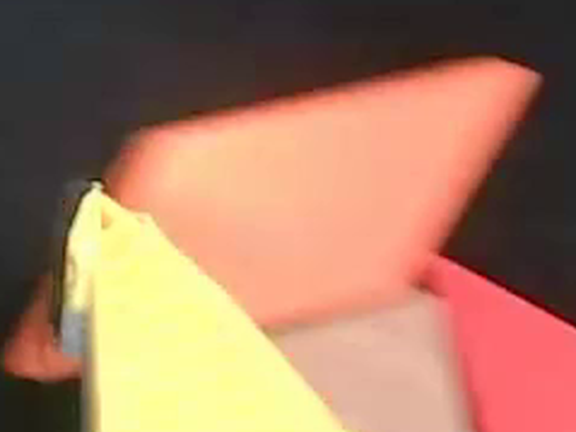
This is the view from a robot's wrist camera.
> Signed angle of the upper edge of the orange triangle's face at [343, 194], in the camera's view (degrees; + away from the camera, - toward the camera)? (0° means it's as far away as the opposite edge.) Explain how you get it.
Normal (right, down, forward): (0.48, 0.08, -0.88)
Result: -4
